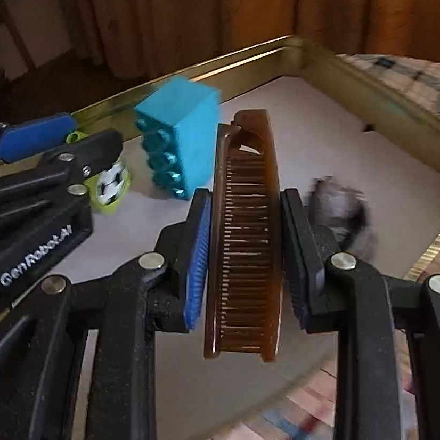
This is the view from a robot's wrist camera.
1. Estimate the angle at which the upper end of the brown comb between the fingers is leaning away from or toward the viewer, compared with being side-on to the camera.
27 degrees away
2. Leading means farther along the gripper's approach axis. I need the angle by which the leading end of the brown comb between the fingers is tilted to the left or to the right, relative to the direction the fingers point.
0 degrees
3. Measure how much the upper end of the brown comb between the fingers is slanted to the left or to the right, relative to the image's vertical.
0 degrees
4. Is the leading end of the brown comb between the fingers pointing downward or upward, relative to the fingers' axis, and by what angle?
30 degrees up
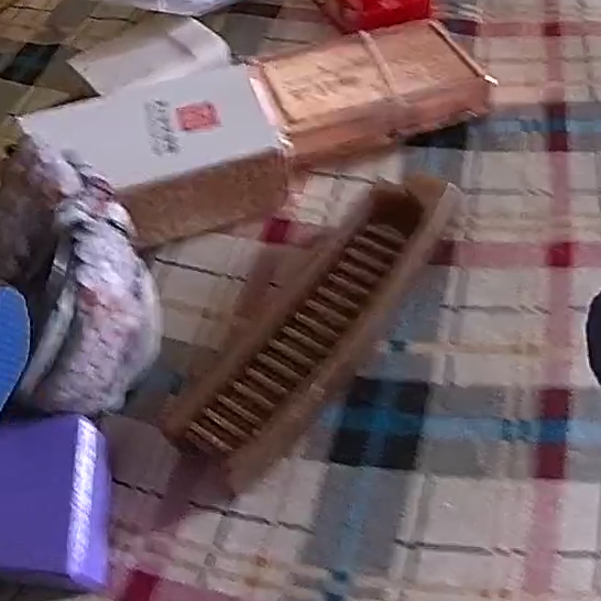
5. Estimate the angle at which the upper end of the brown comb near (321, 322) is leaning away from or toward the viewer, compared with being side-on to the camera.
25 degrees away
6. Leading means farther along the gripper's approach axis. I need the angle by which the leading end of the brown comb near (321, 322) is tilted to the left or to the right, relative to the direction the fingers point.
39 degrees right
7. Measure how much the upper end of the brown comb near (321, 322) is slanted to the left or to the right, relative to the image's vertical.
39 degrees right
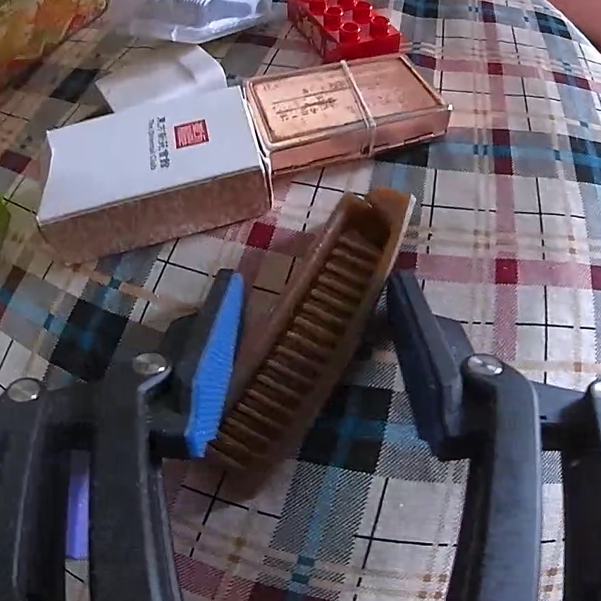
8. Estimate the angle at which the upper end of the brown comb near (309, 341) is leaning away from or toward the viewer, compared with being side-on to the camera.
14 degrees away
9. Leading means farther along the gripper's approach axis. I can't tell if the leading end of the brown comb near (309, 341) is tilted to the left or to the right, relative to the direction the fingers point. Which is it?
Right
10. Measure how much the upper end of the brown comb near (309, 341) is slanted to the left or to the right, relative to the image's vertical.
28 degrees right
